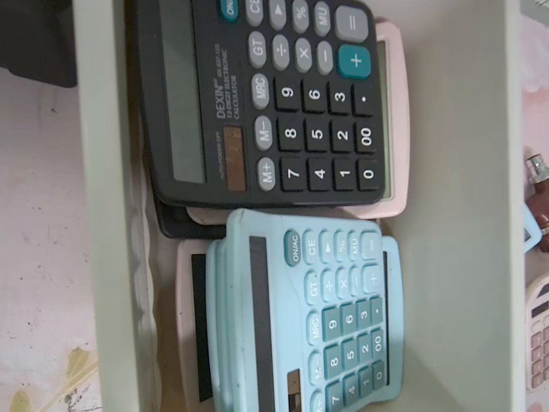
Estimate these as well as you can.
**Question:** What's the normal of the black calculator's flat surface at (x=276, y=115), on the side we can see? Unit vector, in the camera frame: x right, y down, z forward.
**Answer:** (0.36, -0.16, -0.92)

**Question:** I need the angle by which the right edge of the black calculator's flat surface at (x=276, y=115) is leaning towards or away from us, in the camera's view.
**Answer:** away by 23 deg

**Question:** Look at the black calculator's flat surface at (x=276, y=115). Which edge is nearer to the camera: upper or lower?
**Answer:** lower

